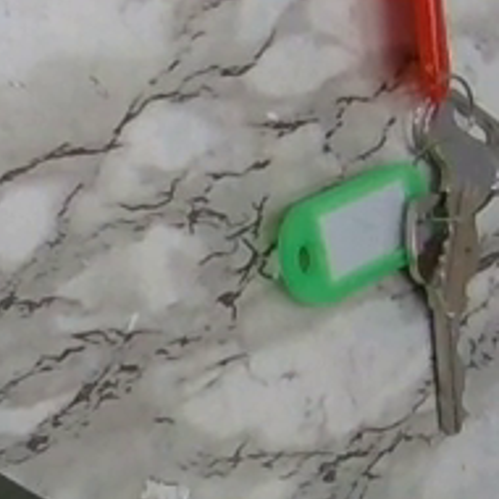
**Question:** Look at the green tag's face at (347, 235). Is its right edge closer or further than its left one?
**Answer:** further

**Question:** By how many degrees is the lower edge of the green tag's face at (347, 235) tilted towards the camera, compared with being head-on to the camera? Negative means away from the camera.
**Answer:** 8

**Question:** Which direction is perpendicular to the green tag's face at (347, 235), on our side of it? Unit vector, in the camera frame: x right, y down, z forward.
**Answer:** [0.78, -0.07, -0.62]

